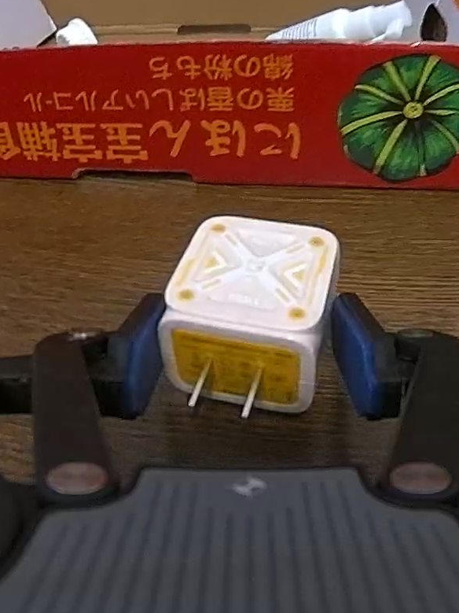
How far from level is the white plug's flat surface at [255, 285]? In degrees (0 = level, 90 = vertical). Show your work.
Normal (right, down, forward): (-0.06, -0.67, -0.74)
Up: (-0.07, -0.70, -0.71)
Result: 2 degrees

